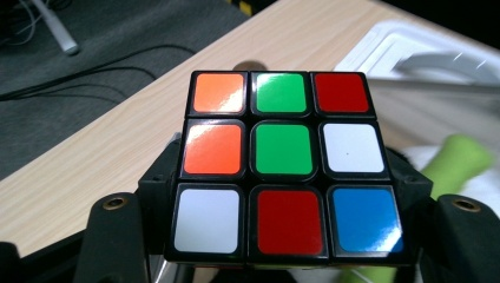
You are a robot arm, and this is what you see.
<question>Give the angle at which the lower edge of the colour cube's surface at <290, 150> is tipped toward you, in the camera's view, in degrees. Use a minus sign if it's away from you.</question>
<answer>26</answer>
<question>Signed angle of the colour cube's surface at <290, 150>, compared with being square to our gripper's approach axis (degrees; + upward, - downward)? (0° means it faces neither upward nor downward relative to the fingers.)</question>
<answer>45</answer>
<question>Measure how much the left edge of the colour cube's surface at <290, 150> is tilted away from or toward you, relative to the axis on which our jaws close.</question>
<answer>1 deg away</answer>
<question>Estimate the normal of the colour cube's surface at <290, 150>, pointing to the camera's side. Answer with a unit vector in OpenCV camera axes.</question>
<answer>[-0.02, -0.47, -0.88]</answer>
